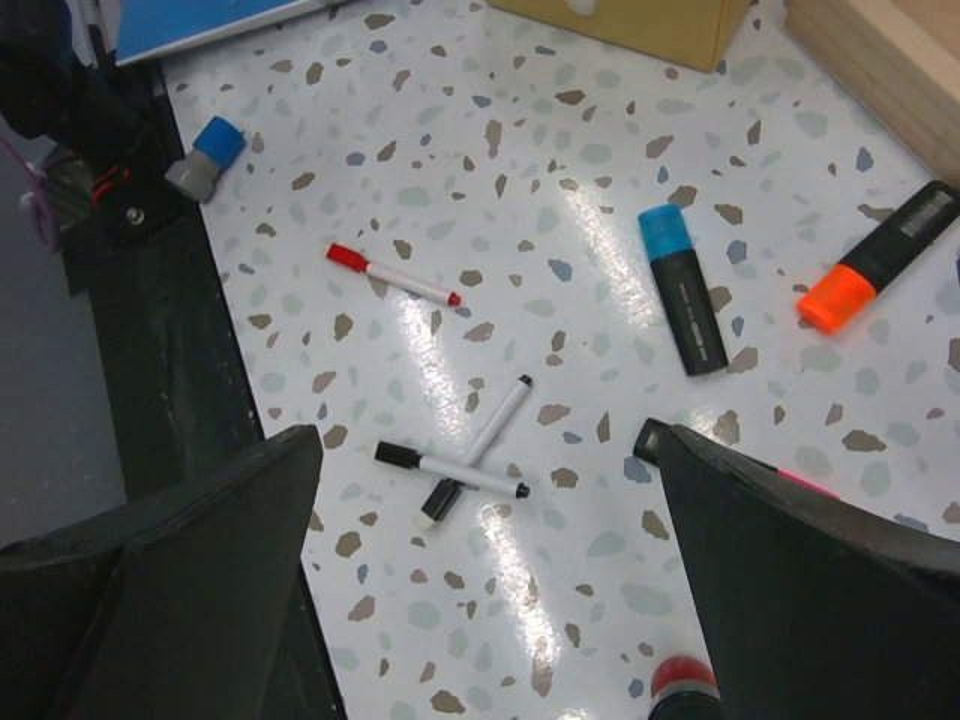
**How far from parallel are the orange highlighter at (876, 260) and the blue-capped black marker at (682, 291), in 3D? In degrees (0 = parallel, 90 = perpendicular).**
59 deg

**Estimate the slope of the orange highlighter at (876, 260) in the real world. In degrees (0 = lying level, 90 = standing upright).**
1 deg

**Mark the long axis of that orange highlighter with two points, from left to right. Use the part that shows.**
(812, 324) and (951, 186)

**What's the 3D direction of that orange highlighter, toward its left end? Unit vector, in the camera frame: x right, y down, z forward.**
x=-0.71, y=0.70, z=0.01

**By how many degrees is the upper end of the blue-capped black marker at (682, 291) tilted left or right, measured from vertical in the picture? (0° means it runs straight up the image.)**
18 deg left

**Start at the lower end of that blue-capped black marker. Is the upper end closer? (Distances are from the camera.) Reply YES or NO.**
NO

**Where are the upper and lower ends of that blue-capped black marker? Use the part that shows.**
(655, 208) and (709, 372)

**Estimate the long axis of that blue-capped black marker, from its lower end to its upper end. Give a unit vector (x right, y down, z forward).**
x=-0.21, y=-0.94, z=0.26

